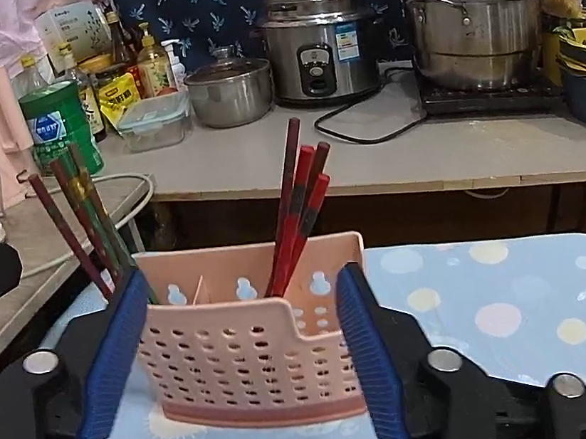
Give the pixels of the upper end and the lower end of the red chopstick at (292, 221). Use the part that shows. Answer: (308, 145) and (274, 296)
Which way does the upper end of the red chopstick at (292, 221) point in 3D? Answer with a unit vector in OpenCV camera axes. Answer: [0.18, -0.81, -0.56]
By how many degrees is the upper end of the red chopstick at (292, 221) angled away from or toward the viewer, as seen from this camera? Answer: 35 degrees toward the viewer
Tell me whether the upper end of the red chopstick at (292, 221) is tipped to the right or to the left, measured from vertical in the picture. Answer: To the right
